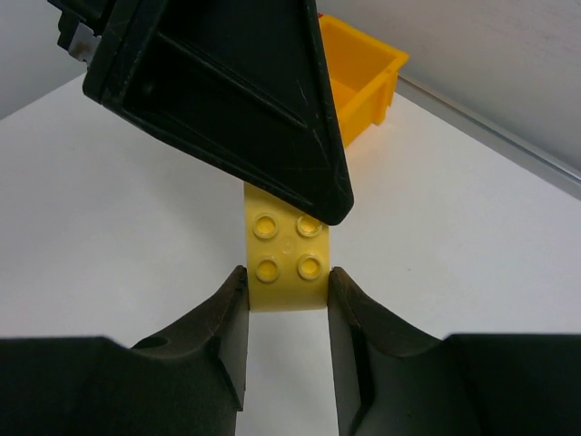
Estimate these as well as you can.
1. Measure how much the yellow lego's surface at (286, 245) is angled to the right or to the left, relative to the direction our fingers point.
To the right by 3°
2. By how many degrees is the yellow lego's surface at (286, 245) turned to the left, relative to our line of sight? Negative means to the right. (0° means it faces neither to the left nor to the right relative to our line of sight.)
-1
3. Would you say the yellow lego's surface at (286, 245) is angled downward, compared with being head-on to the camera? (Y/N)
Y
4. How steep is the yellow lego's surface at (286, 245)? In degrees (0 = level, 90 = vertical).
39°
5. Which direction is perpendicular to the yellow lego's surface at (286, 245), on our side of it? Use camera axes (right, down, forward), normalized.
x=0.03, y=0.15, z=-0.99
